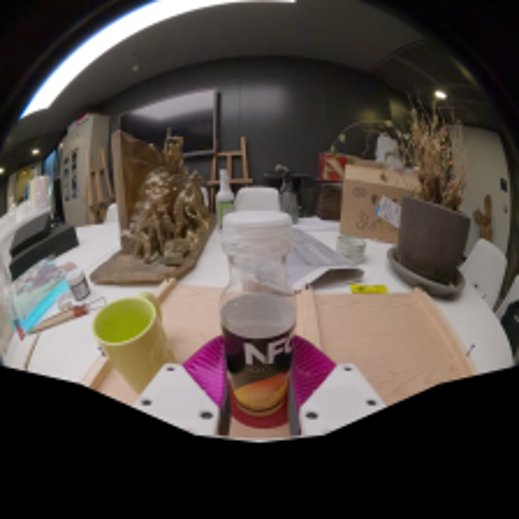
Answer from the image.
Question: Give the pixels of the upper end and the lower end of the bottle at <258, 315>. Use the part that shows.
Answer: <258, 211> and <259, 415>

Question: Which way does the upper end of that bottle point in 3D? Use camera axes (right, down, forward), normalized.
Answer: (0.00, -0.98, -0.21)

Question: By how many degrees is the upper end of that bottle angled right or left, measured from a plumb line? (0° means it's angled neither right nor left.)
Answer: 0°

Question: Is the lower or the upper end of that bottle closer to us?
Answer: Upper

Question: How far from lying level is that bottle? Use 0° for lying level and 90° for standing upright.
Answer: 78°

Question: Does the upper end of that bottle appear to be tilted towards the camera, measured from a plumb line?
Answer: No

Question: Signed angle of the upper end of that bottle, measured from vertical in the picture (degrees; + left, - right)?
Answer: 0

